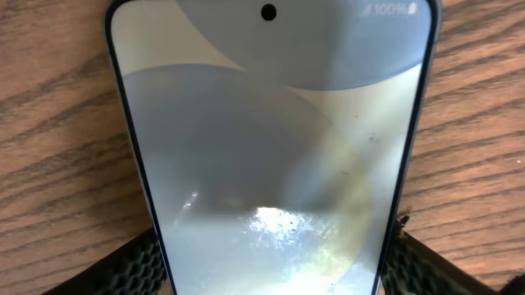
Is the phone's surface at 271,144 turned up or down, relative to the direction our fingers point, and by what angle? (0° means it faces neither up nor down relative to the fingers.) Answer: 1° down
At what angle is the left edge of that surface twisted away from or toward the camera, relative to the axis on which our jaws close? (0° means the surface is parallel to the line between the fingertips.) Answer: 0°
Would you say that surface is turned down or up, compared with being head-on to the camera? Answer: down
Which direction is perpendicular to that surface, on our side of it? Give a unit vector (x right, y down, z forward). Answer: [-0.01, 0.45, -0.89]
